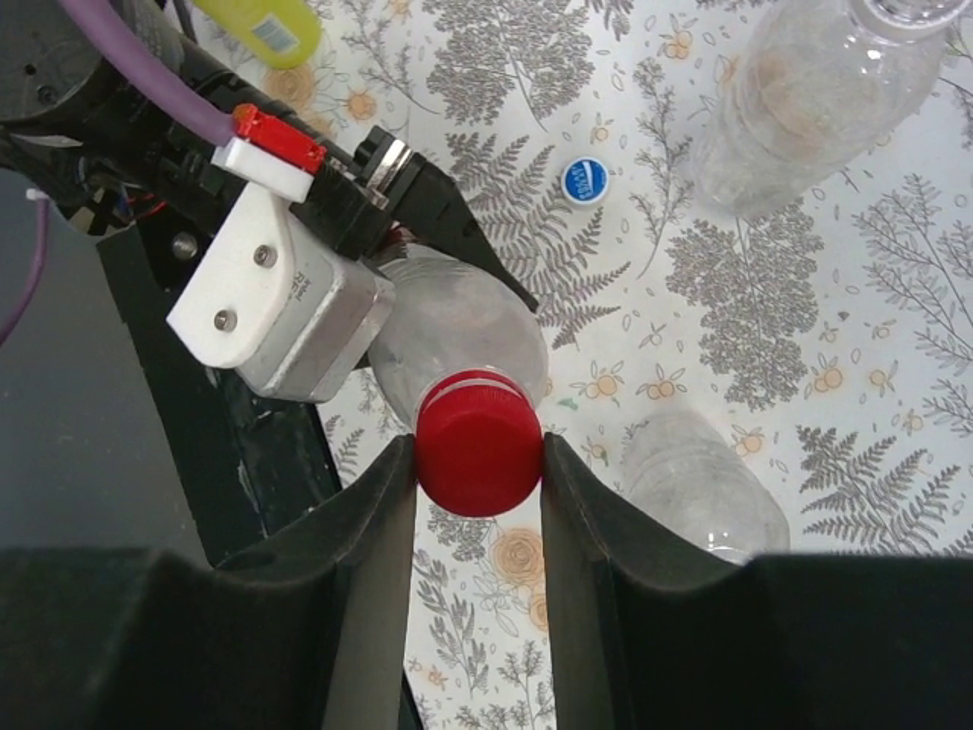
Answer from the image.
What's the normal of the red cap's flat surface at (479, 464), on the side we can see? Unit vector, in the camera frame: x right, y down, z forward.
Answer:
x=0.07, y=0.33, z=-0.94
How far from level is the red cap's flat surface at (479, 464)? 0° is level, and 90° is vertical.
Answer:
22 deg
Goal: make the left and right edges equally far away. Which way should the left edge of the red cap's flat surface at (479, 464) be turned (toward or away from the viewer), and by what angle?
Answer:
turn it 4 deg away from the viewer
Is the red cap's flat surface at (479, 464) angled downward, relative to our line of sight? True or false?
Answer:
true
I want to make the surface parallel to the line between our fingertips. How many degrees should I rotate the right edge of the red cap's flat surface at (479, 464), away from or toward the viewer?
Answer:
turn it 5 deg toward the viewer
